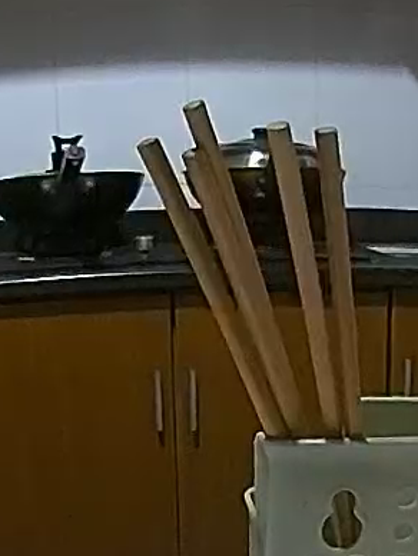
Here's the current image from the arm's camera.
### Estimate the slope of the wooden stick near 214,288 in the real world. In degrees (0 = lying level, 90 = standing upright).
63°.

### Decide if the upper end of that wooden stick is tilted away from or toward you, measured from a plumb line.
Toward me.

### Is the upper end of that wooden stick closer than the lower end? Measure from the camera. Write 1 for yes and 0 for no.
1

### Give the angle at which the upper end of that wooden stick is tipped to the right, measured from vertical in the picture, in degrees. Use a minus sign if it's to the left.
-23

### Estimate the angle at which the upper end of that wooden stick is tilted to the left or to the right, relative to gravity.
To the left by 21°.

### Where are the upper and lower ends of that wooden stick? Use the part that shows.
147,138 and 277,439

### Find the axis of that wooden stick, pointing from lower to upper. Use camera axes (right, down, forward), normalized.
x=-0.36, y=-0.86, z=-0.37

